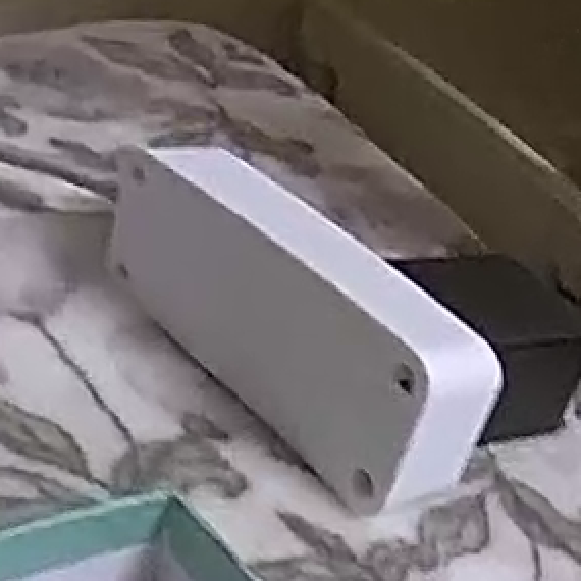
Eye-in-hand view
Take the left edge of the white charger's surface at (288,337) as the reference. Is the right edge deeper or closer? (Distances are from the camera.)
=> closer
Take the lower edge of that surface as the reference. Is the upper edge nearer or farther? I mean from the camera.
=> nearer
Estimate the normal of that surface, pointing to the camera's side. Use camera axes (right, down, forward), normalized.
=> x=-0.71, y=0.11, z=-0.70
